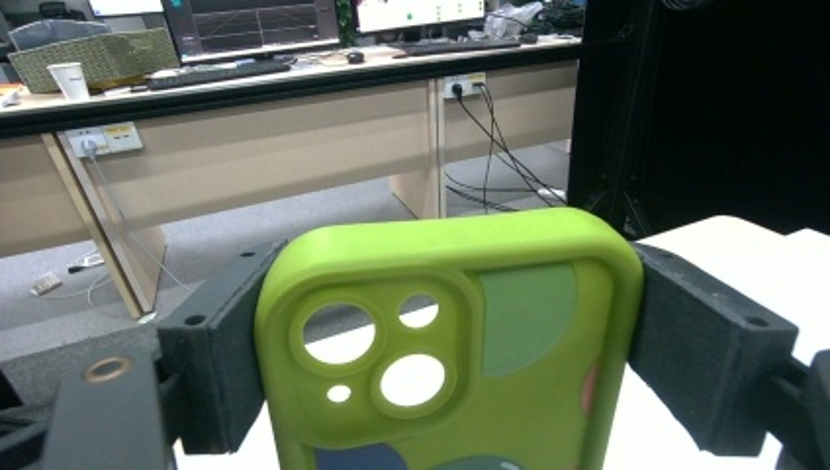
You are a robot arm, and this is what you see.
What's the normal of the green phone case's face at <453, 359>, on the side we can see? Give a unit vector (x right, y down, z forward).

[0.15, 0.31, -0.94]

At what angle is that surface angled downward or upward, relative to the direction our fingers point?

down by 1°

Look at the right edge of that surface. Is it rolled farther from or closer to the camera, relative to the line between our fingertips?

farther

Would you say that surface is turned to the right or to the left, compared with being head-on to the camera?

right

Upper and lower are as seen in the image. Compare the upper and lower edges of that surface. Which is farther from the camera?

lower

